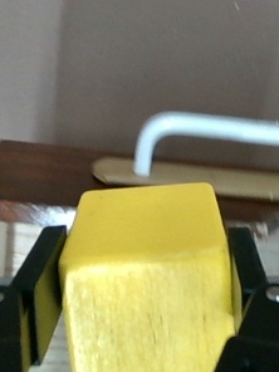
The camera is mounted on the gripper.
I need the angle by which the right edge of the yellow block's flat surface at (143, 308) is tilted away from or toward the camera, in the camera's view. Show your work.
Normal (right, down, forward): x=-0.03, y=0.37, z=-0.93
Result: 1° toward
